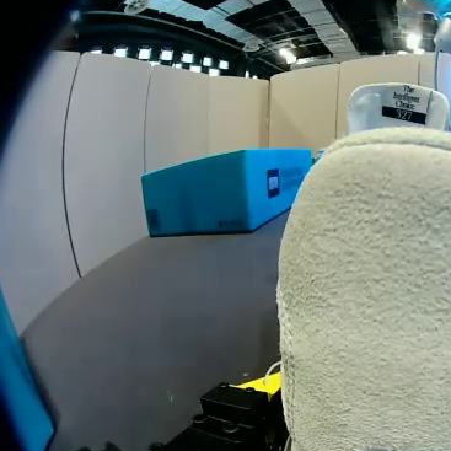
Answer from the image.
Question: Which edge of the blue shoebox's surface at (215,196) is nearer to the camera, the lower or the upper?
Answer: the upper edge

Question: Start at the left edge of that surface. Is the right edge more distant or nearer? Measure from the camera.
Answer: nearer

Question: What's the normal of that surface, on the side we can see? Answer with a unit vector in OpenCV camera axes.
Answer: x=-0.55, y=0.31, z=-0.78

